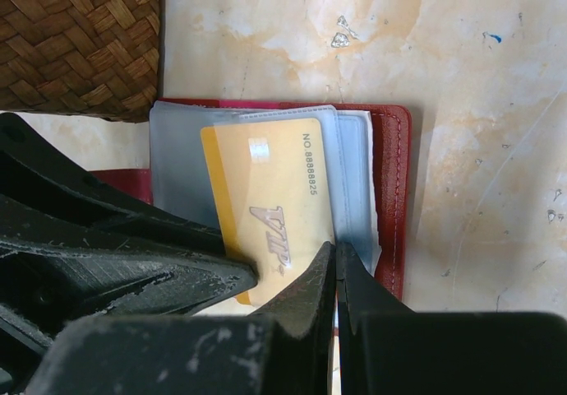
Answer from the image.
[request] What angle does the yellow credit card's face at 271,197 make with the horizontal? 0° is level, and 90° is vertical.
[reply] 15°
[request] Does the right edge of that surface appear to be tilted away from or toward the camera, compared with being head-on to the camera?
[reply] toward
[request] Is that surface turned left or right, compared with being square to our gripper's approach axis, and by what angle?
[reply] left by 18°
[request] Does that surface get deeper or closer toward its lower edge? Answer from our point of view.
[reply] deeper
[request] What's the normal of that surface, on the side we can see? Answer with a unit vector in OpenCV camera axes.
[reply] [-0.42, 0.30, -0.85]
